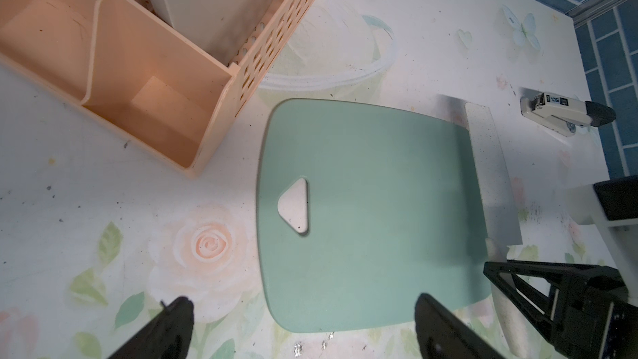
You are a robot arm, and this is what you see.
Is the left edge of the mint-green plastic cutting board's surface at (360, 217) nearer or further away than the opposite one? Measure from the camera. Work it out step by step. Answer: Normal (right, down, forward): (0.38, -0.11, -0.92)
Result: nearer
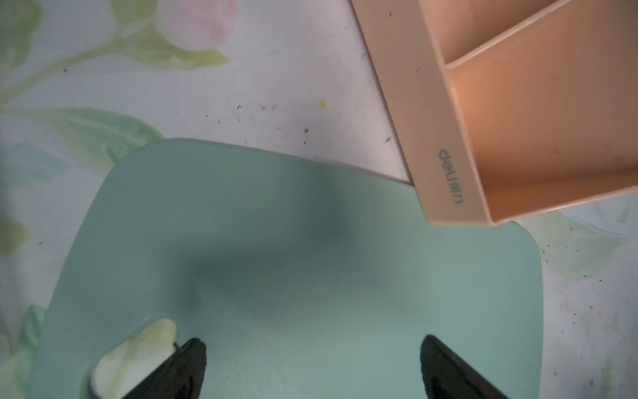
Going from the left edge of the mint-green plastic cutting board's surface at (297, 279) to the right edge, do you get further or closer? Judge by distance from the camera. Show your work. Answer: Normal (right, down, forward): (0.32, -0.06, -0.95)
Result: further
